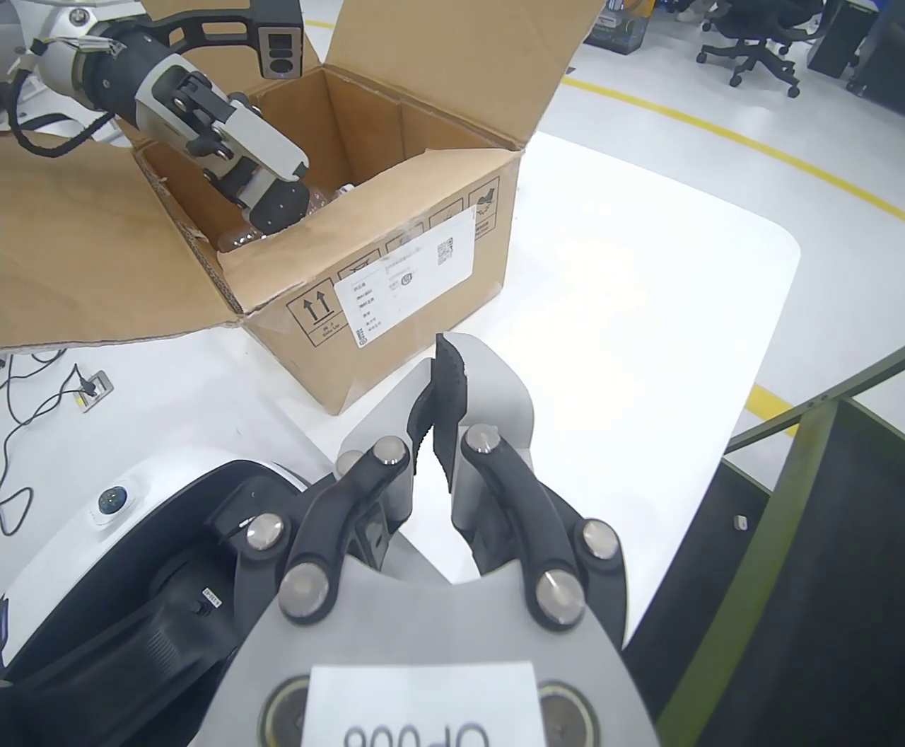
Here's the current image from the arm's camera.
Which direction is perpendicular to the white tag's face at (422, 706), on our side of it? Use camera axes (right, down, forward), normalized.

x=0.03, y=-0.77, z=-0.64

